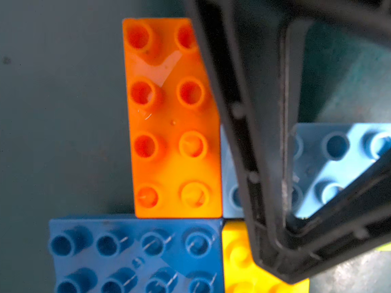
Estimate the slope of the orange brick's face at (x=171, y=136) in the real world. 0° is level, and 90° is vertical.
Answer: 2 degrees
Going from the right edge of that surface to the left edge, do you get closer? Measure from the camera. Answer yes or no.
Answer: no
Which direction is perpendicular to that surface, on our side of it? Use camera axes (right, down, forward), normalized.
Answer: [-0.31, -0.08, -0.95]
